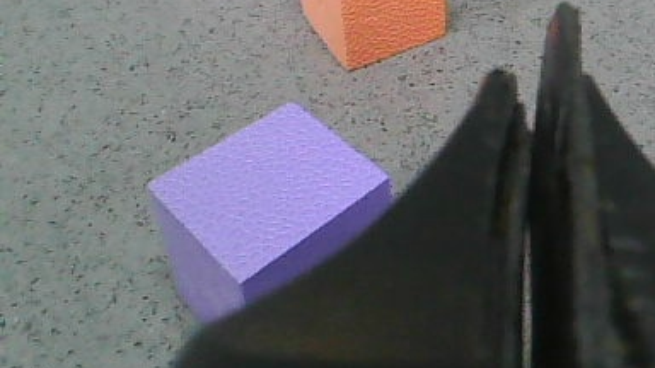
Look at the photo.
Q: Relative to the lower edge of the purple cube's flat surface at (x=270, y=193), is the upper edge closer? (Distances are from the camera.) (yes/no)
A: No
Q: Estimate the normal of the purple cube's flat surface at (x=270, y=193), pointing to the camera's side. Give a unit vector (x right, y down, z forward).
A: (-0.13, -0.69, -0.71)
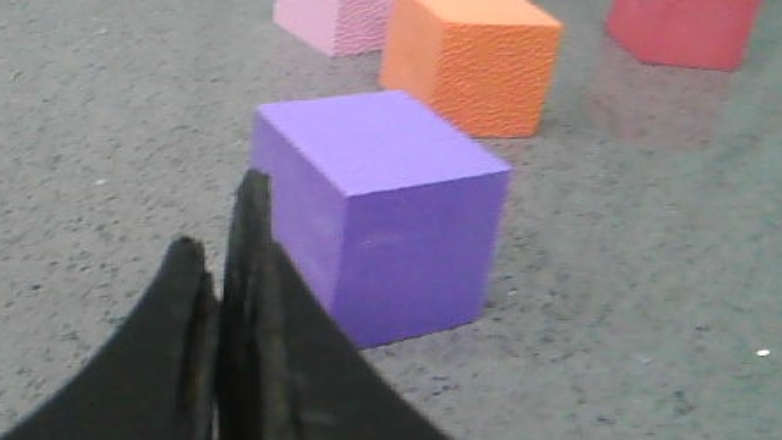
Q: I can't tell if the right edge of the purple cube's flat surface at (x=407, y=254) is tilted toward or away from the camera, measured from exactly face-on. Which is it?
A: Away
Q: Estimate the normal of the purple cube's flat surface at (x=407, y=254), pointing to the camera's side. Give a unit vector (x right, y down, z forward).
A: (0.55, 0.50, -0.67)
